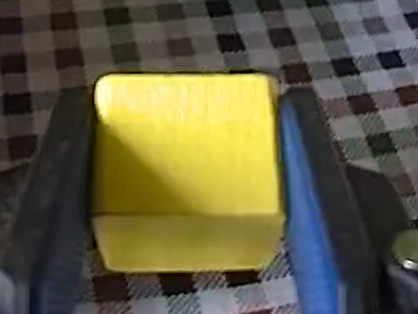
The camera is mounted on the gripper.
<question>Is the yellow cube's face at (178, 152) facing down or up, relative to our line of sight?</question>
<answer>up</answer>
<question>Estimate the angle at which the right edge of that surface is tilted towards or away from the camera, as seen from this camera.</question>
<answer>away by 1 degree</answer>
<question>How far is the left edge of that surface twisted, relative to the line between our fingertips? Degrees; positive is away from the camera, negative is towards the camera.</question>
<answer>0</answer>
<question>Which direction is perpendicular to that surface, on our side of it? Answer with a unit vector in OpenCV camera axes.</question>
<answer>[0.05, -0.21, -0.98]</answer>
